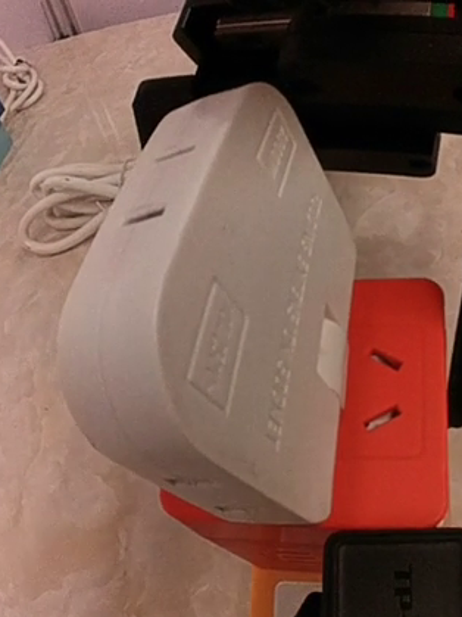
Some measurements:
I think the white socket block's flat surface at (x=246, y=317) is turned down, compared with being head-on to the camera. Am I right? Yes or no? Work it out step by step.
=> Normal (right, down, forward): [0.82, -0.12, -0.56]
Result: No.
